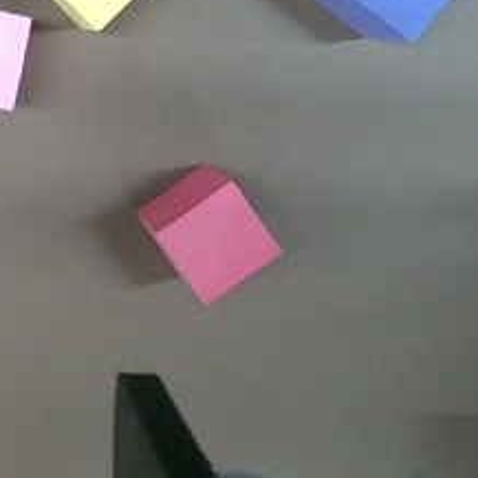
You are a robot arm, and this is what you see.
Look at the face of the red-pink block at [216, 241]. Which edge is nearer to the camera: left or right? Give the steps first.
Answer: Normal (right, down, forward): x=0.32, y=0.26, z=-0.91
Result: Left.
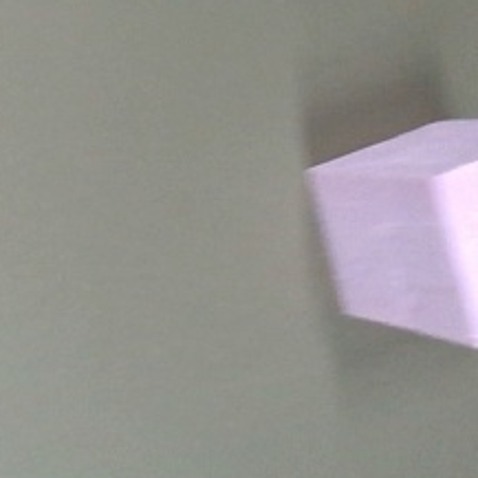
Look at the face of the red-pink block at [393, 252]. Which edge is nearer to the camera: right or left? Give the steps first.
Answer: Normal (right, down, forward): x=-0.80, y=0.32, z=-0.50
Result: Right.
